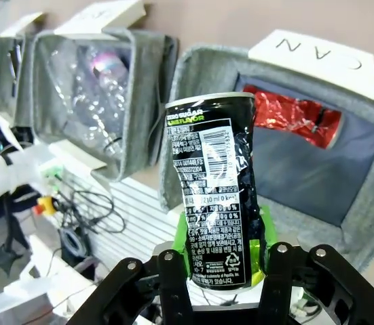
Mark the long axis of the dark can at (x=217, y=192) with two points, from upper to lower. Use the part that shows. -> (x=200, y=95) and (x=234, y=289)
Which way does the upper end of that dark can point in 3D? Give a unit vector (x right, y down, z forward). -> x=-0.18, y=-0.98, z=-0.06
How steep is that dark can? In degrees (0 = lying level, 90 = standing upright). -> 6°
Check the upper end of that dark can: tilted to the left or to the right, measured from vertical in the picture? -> to the left
